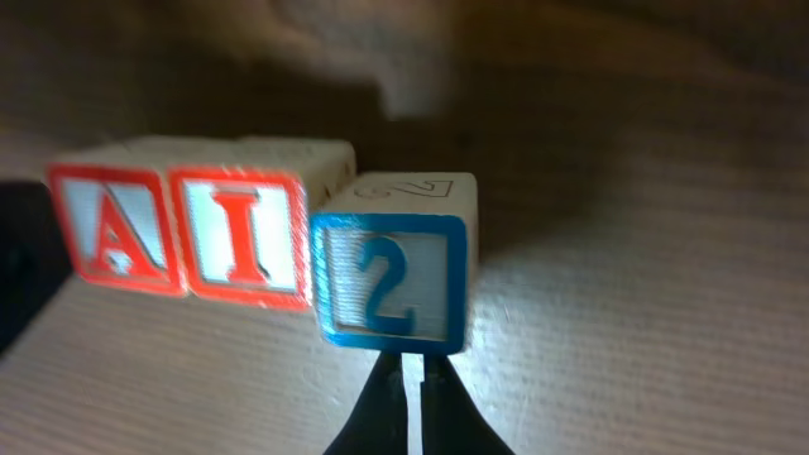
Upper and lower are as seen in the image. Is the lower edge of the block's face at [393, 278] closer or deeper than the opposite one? Deeper.
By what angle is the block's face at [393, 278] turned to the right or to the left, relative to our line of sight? Left by 14°.
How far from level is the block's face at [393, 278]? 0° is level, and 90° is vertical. 2°.
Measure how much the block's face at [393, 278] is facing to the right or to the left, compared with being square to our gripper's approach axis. Left by 11°.
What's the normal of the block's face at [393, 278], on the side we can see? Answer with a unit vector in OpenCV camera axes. [-0.19, 0.32, -0.93]
